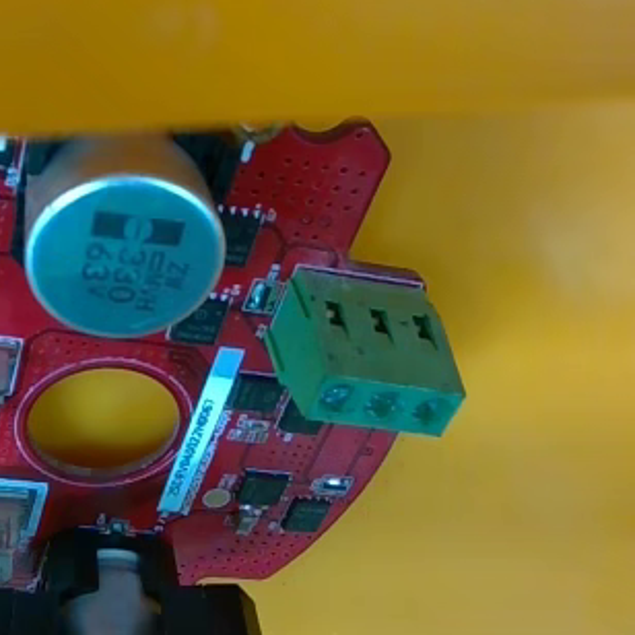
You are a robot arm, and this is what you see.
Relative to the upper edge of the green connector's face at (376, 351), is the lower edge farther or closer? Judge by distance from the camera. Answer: Closer
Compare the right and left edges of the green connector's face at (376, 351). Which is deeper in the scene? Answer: The right edge
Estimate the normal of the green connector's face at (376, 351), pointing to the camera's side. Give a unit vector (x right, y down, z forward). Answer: x=0.37, y=-0.61, z=-0.70
